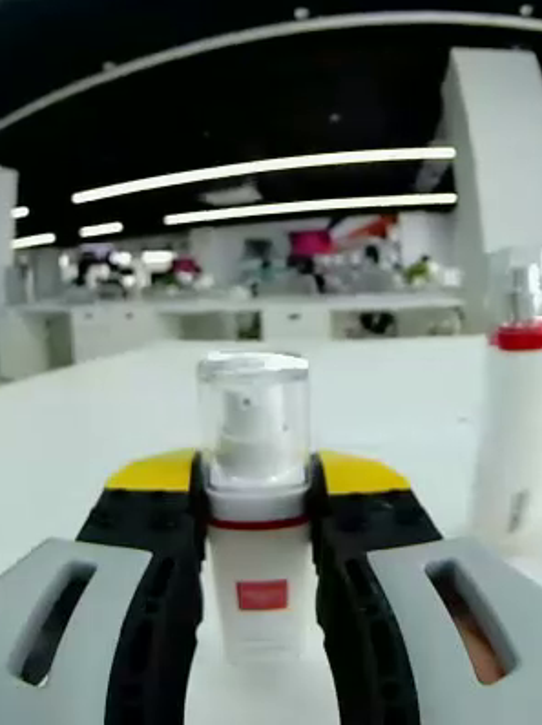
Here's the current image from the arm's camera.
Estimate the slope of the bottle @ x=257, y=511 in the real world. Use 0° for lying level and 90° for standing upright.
89 degrees
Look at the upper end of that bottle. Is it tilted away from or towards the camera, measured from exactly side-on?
towards
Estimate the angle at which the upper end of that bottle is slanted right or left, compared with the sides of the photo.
left by 2 degrees
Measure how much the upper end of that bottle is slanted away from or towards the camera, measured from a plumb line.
away by 1 degree
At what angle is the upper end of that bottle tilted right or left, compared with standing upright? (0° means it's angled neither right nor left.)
right by 1 degree
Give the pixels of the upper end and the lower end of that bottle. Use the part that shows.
x=251, y=353 and x=264, y=663
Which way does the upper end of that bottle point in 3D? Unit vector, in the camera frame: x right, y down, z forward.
x=-0.03, y=-0.98, z=-0.19
